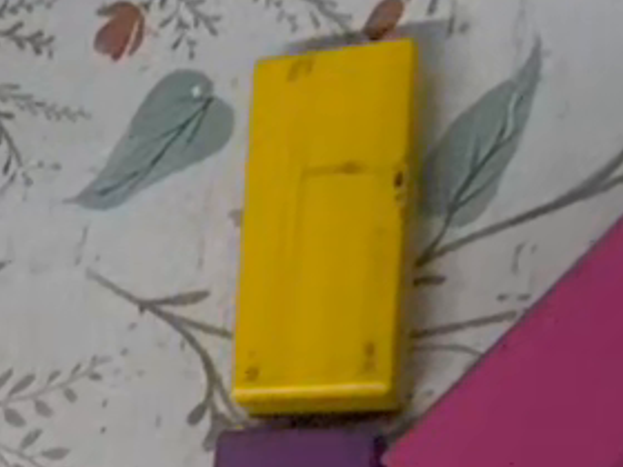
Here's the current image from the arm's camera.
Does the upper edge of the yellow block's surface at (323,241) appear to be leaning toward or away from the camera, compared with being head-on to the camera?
away from the camera
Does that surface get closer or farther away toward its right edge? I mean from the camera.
closer
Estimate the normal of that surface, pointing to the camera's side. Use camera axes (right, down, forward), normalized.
x=-0.23, y=-0.37, z=-0.90
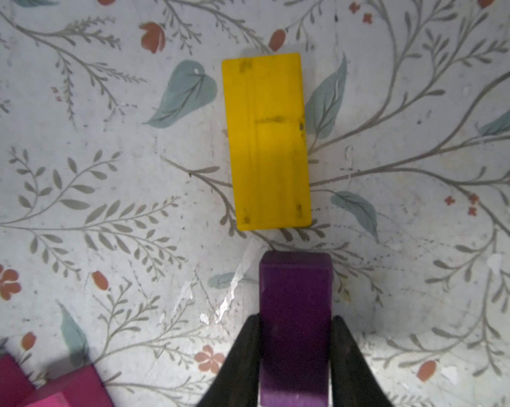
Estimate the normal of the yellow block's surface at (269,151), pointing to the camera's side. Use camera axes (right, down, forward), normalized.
x=-0.21, y=0.12, z=-0.97
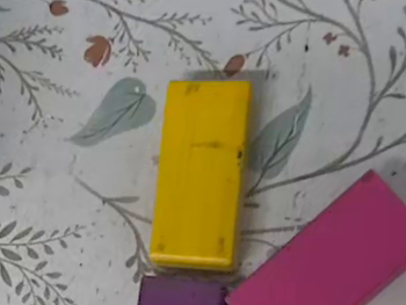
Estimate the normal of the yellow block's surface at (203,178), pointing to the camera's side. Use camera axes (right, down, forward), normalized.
x=-0.18, y=-0.35, z=-0.92
